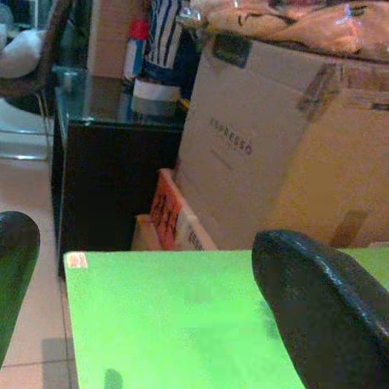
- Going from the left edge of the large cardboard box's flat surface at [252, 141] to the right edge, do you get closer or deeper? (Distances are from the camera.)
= closer
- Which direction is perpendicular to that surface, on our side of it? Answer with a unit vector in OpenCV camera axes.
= (-0.88, -0.01, -0.47)
